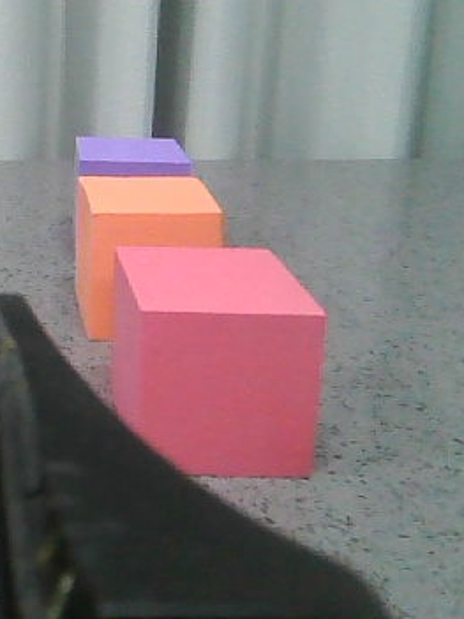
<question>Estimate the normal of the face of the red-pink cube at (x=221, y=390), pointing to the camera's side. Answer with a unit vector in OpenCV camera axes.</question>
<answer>[0.20, 0.42, -0.89]</answer>
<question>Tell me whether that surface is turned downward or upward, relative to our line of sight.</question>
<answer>Downward.</answer>
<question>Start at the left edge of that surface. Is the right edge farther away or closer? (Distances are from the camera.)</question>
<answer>Farther away.</answer>
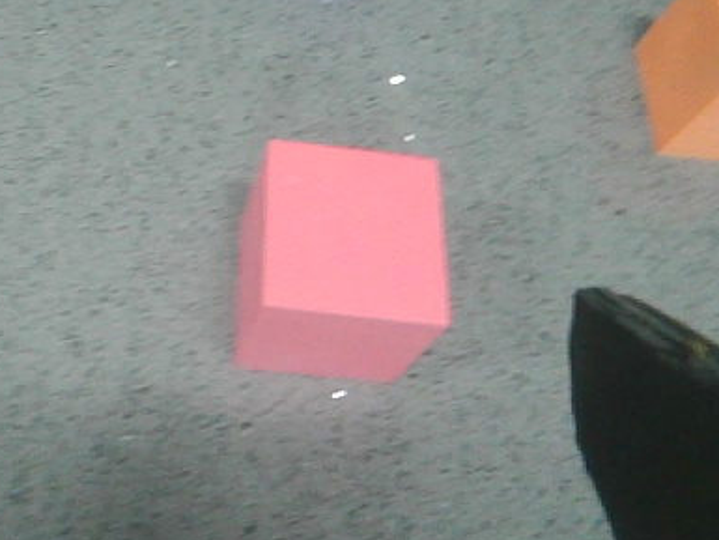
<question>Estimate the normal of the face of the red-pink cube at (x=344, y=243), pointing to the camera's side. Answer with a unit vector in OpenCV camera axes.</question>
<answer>[0.25, -0.39, -0.88]</answer>
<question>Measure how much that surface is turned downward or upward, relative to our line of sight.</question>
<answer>Upward by 26 degrees.</answer>
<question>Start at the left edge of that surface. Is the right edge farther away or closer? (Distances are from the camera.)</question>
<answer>Farther away.</answer>
